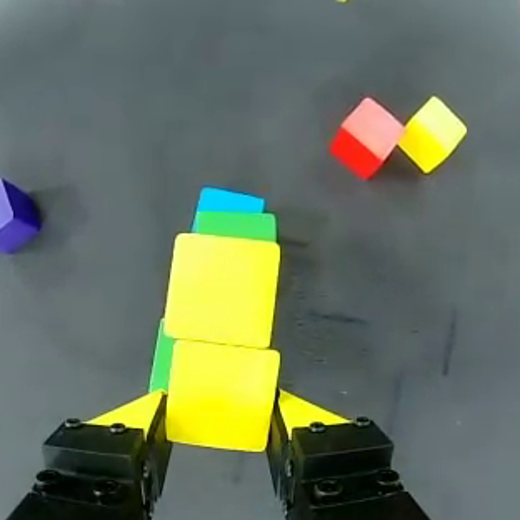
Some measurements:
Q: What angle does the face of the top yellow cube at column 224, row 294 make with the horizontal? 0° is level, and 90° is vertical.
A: 3 degrees
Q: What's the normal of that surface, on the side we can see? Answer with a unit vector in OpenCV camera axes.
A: [0.05, -0.12, -0.99]
